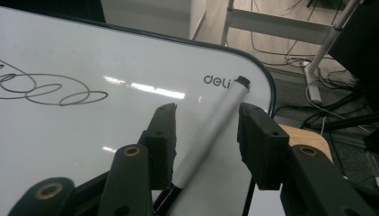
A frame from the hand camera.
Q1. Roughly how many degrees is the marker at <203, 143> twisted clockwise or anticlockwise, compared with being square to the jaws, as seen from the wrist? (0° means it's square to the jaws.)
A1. Clockwise by 34 degrees.

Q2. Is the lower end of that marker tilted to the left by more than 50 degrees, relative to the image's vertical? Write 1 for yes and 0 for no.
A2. 0

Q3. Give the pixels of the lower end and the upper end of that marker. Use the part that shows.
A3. <158, 215> and <244, 77>

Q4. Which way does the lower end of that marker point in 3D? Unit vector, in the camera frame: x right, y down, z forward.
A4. (-0.54, 0.84, -0.07)

